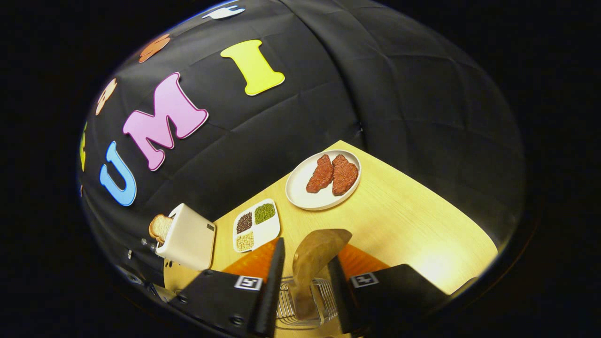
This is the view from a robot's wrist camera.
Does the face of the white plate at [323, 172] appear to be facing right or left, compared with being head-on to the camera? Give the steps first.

Normal (right, down, forward): x=-0.52, y=-0.68, z=-0.52
Result: Left.

